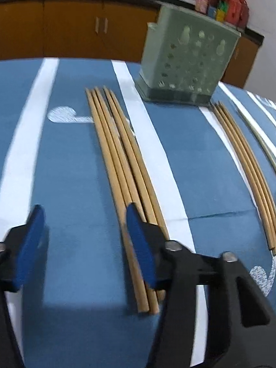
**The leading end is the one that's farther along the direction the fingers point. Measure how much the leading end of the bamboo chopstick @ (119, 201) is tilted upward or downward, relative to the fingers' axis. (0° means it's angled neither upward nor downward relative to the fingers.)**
34 deg up

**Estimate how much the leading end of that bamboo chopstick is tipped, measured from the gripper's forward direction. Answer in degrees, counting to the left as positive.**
8

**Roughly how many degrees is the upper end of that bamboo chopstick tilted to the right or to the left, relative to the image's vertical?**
13 deg left

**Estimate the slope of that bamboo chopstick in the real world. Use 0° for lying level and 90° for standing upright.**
0 deg

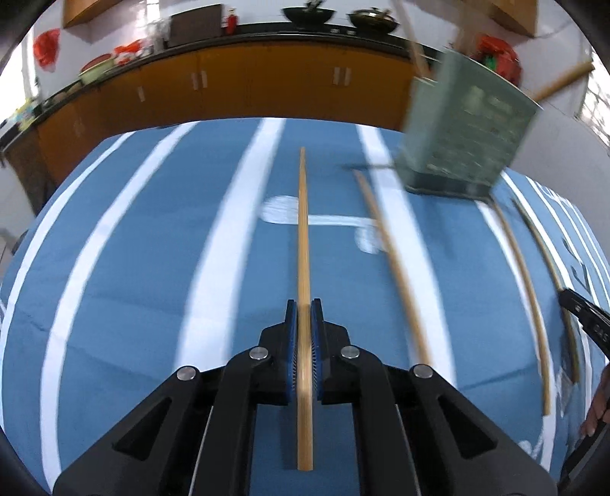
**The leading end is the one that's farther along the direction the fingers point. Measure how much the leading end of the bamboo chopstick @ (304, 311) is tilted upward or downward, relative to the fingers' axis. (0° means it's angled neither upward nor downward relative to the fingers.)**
35 deg up

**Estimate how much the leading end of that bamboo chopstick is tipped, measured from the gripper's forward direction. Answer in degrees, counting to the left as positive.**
1

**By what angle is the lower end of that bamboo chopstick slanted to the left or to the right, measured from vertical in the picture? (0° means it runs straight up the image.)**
1 deg right

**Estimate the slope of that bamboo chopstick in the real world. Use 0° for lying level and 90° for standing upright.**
2 deg

